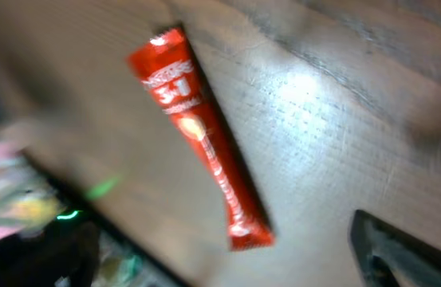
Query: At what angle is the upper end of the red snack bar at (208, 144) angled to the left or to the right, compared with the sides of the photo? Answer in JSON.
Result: {"direction": "left", "degrees": 28}
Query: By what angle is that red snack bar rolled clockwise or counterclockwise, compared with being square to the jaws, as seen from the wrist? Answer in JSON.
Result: {"direction": "CCW", "degrees": 26}
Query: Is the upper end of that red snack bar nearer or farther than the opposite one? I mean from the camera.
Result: nearer
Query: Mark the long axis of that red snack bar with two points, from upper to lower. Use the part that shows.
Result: (152, 38) and (264, 248)
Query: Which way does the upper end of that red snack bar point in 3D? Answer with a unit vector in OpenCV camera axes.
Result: [-0.43, -0.83, -0.37]
